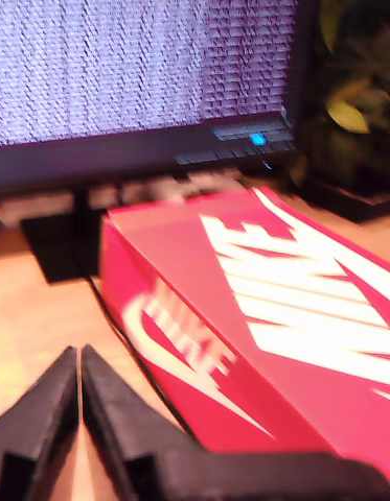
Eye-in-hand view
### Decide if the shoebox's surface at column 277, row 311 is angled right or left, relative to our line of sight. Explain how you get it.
Normal (right, down, forward): x=0.13, y=-0.86, z=-0.50
Result: right

